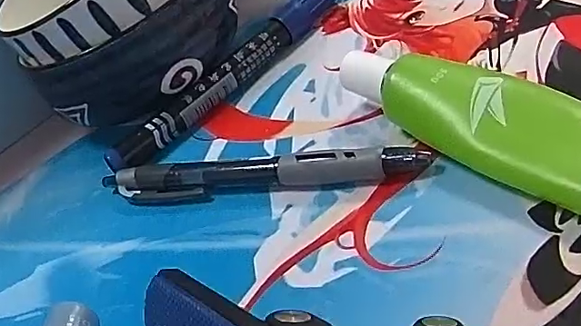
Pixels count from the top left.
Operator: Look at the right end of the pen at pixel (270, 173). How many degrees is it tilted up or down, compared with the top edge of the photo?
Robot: 5 degrees up.
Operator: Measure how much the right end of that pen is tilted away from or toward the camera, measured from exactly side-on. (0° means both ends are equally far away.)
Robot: 30 degrees toward the camera.
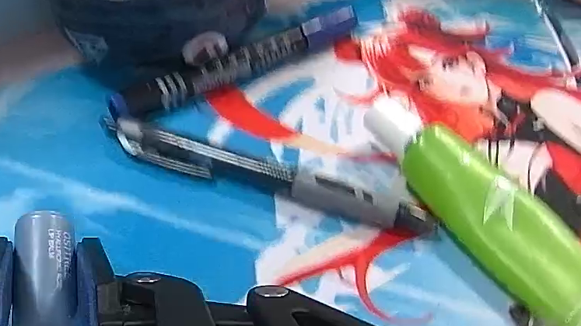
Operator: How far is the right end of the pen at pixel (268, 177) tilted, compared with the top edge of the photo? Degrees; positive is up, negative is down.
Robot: -16
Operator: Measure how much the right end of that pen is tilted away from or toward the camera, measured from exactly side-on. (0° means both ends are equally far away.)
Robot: 15 degrees toward the camera.
